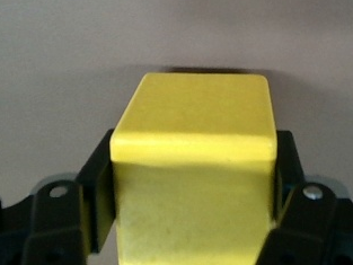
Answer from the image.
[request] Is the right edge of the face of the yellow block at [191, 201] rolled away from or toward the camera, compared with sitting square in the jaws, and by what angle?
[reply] 1° away
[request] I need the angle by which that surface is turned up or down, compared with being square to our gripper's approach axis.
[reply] 1° down
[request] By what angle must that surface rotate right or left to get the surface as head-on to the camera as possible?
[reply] turn it 4° right
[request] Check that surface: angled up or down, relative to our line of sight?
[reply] down
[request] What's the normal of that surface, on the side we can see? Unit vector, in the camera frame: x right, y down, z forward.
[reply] (-0.09, 0.42, -0.90)
